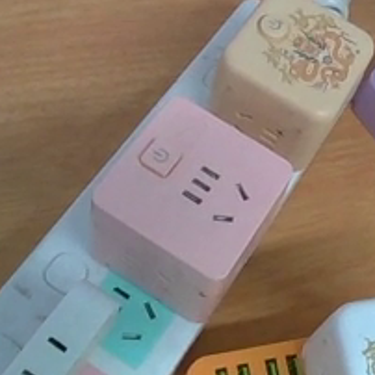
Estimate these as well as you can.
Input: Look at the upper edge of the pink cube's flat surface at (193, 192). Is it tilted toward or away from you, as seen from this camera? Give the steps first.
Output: Normal (right, down, forward): (0.11, -0.41, -0.90)
Result: away from me
